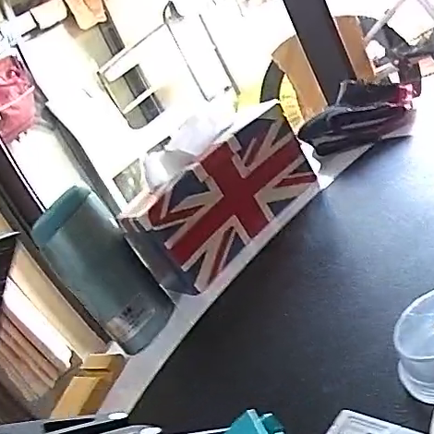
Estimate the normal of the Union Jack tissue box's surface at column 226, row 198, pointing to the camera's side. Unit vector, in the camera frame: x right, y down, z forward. (0.41, 0.01, -0.91)
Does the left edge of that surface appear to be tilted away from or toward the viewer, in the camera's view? Toward.
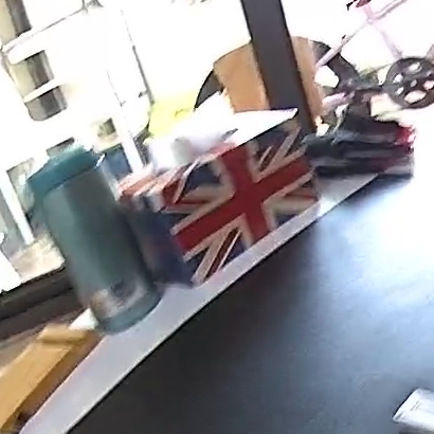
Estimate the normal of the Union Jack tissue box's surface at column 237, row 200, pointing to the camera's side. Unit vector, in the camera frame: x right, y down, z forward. (0.57, 0.07, -0.82)
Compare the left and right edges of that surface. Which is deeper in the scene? Right.
